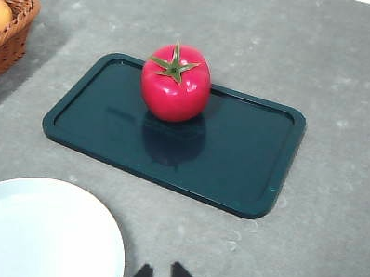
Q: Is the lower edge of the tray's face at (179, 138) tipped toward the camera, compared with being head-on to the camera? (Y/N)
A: Y
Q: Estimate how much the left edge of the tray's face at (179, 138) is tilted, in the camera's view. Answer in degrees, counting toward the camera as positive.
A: 4
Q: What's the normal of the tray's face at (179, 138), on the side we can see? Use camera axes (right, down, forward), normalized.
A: x=0.05, y=-0.69, z=-0.72
